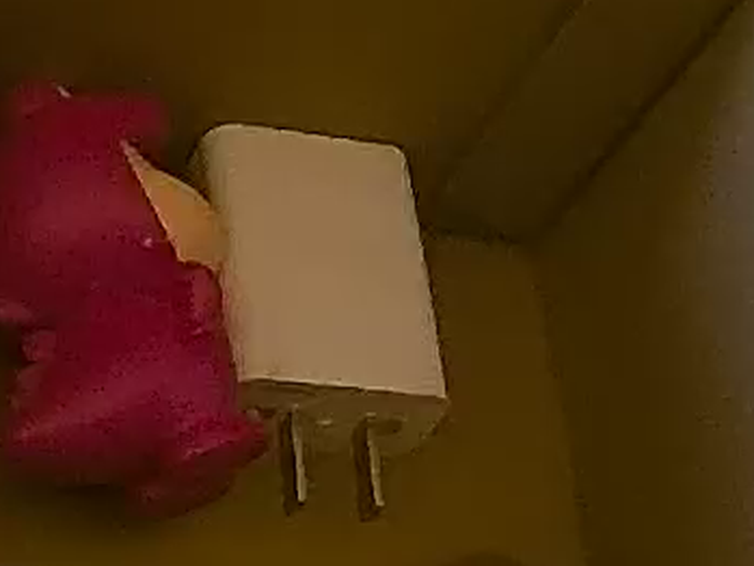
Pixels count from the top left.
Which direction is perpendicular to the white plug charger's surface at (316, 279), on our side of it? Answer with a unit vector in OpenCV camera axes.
(0.34, -0.45, -0.82)
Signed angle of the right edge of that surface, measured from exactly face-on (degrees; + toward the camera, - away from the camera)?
-20
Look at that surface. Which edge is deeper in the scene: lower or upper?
upper
